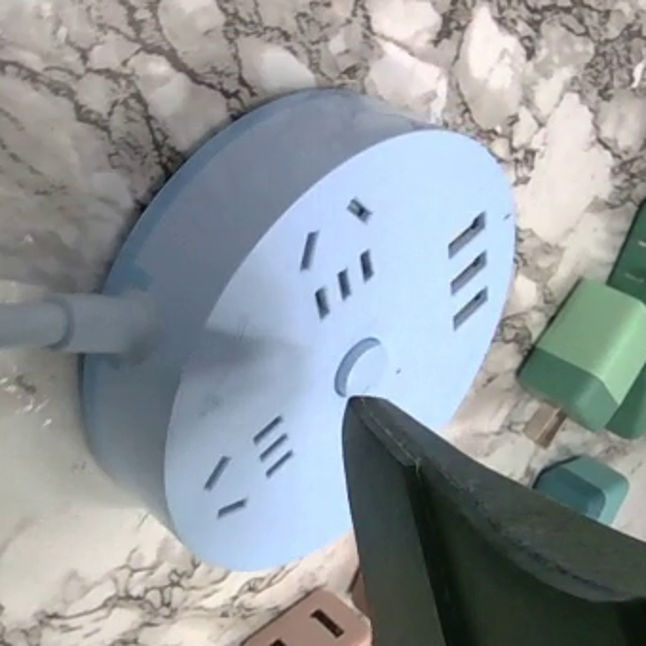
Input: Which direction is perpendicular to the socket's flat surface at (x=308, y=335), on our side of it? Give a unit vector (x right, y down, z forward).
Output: [0.70, 0.44, -0.56]
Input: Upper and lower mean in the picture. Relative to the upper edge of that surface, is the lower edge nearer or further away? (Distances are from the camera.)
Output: Further away
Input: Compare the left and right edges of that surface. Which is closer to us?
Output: Left
